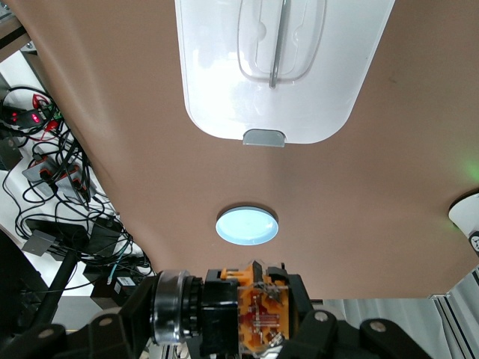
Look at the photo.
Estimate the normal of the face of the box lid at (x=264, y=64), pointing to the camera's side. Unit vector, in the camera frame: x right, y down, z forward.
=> [-0.05, 0.70, -0.71]
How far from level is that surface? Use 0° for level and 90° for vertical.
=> 2°
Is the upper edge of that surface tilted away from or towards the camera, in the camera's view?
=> towards the camera
